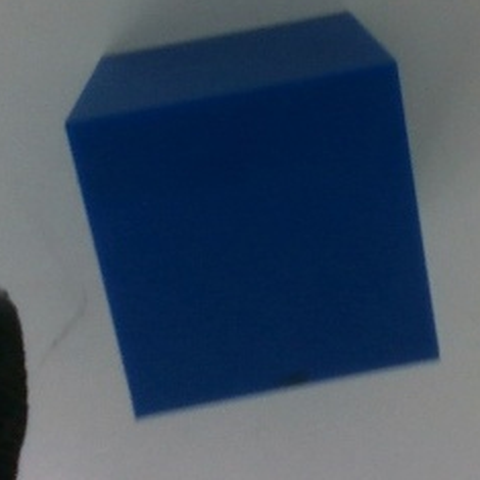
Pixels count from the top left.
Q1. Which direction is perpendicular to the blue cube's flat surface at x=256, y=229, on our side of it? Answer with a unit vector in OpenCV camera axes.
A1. (0.00, 0.35, -0.93)

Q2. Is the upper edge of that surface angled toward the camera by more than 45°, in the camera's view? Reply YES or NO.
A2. NO

